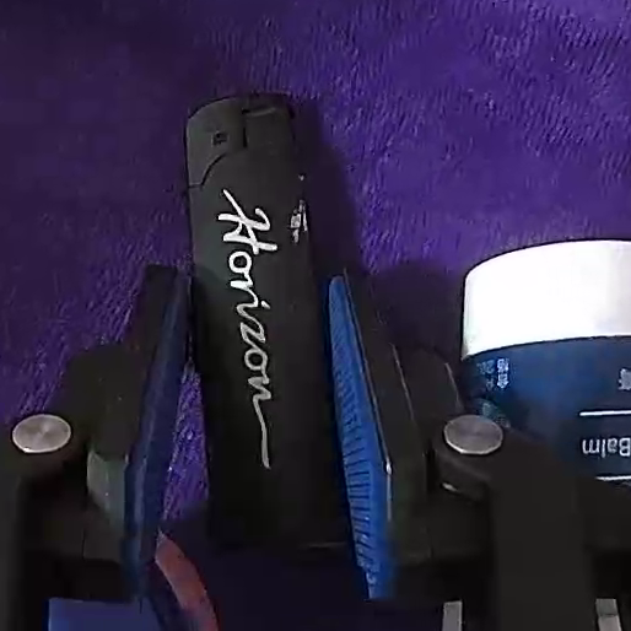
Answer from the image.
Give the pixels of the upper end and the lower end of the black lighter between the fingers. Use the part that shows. (x=239, y=96) and (x=283, y=551)
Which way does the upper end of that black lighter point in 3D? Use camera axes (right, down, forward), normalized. (-0.12, -0.97, 0.21)
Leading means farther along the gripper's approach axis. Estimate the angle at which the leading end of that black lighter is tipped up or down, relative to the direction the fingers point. 46 deg up.
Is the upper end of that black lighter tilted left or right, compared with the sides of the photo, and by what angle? 5 deg left.
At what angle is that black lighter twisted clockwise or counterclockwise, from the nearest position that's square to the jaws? 7 deg counterclockwise.
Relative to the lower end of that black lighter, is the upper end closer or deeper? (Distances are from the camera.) Deeper.
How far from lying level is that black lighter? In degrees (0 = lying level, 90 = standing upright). 0 deg.
